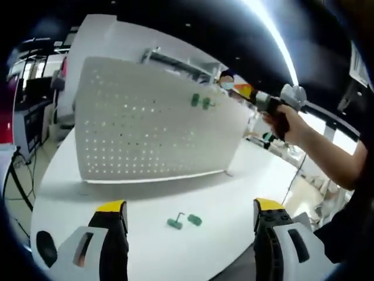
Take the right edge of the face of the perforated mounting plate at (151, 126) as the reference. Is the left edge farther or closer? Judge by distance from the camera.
closer
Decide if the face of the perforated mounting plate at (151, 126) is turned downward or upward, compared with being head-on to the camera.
down
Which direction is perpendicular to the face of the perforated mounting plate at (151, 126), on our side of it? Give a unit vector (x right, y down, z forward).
[0.51, 0.42, -0.75]
